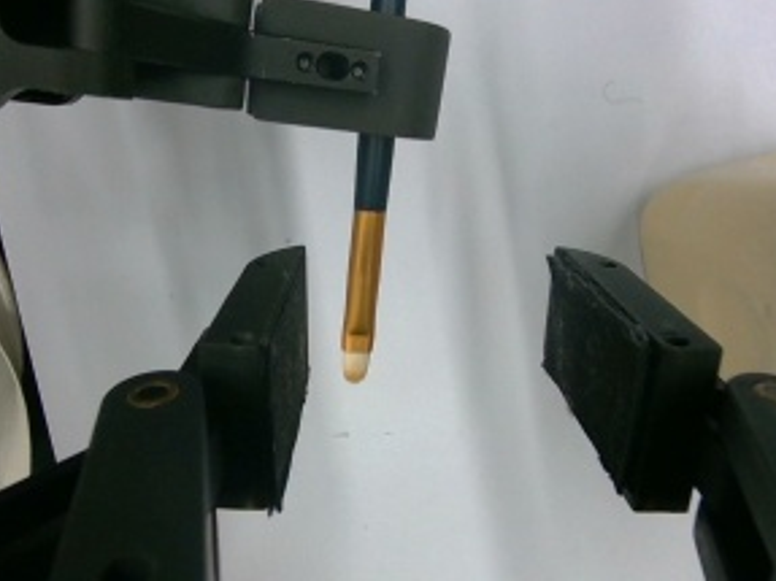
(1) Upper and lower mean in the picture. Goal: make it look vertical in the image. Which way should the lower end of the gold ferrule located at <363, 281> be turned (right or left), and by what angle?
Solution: Turn it right by 5°.
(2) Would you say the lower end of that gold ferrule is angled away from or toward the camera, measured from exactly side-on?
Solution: Away.
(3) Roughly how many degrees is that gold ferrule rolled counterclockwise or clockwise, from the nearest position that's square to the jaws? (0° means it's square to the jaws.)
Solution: Clockwise by 5°.
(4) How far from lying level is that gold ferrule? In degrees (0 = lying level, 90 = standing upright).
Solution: 12°.
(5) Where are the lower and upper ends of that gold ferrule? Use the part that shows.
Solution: <356, 353> and <369, 211>
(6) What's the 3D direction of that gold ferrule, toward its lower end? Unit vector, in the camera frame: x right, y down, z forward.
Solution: x=-0.10, y=0.92, z=0.39
